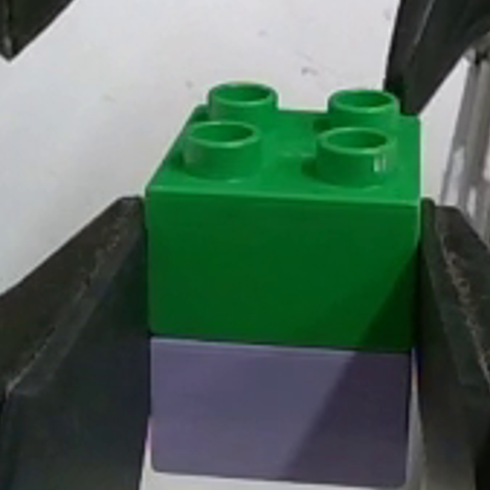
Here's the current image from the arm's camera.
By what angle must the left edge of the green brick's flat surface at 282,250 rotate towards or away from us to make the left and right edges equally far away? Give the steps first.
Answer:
Normal (right, down, forward): [-0.13, 0.40, -0.91]
Result: turn it 6 degrees towards us
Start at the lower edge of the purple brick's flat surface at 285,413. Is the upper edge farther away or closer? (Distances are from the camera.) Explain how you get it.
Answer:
Normal (right, down, forward): [-0.10, 0.43, -0.90]
Result: closer
